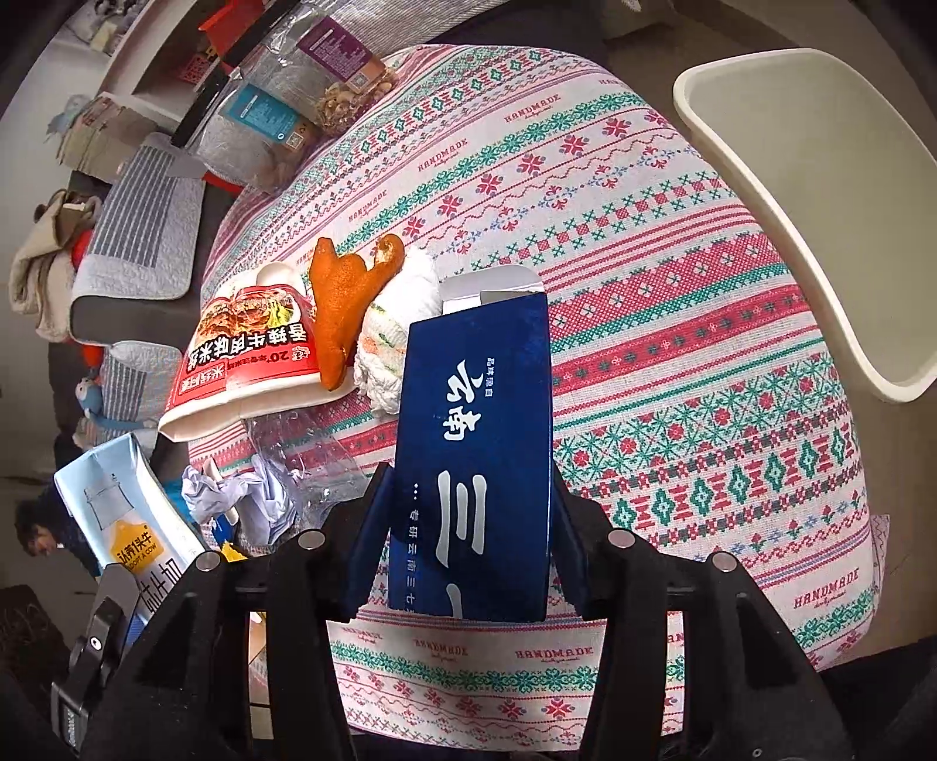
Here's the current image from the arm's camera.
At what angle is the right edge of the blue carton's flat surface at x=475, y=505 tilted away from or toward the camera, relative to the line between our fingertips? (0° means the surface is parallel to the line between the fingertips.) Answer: 25 degrees toward the camera
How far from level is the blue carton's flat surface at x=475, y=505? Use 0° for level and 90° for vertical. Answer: 15 degrees
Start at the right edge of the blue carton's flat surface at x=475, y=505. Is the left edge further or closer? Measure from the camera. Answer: Further
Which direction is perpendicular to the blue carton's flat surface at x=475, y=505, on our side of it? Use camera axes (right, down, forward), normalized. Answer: x=-0.41, y=-0.37, z=-0.83
